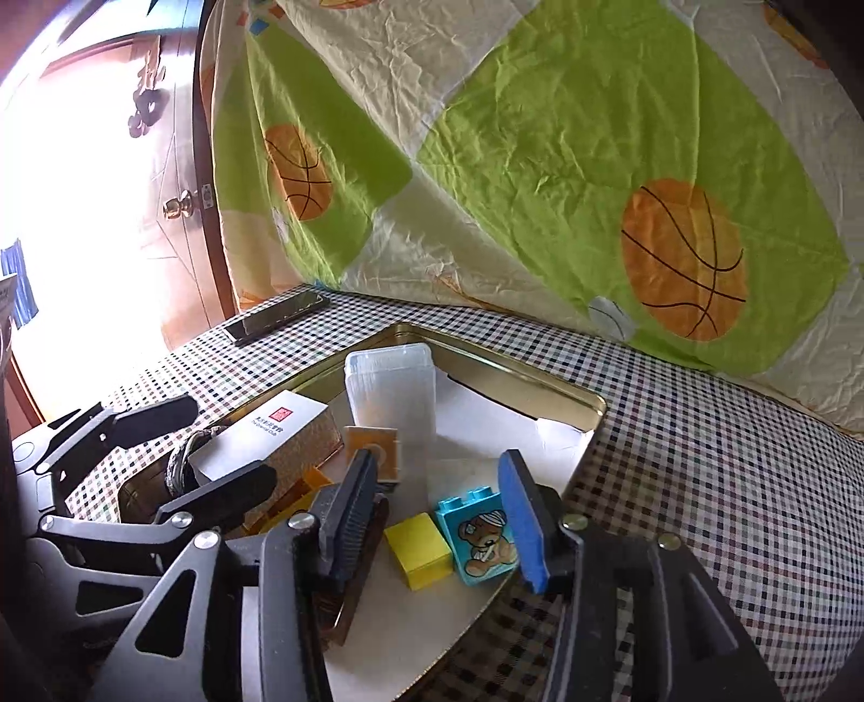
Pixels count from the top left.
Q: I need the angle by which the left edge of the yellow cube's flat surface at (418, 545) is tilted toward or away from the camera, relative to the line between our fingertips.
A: Away by 3°.
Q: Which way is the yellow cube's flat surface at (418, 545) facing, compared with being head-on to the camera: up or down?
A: Up.
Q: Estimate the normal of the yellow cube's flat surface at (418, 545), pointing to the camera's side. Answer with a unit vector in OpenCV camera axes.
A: [-0.06, -0.86, -0.51]
